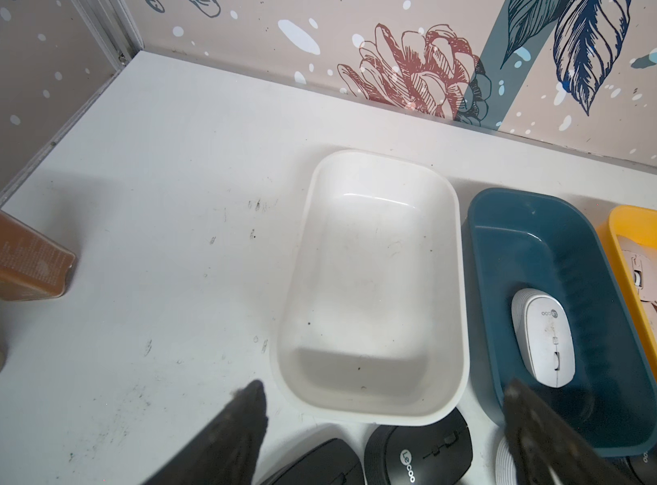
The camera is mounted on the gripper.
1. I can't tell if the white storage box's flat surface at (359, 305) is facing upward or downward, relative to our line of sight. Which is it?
upward
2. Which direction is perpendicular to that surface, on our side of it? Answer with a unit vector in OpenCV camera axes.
[0.01, -0.46, -0.89]
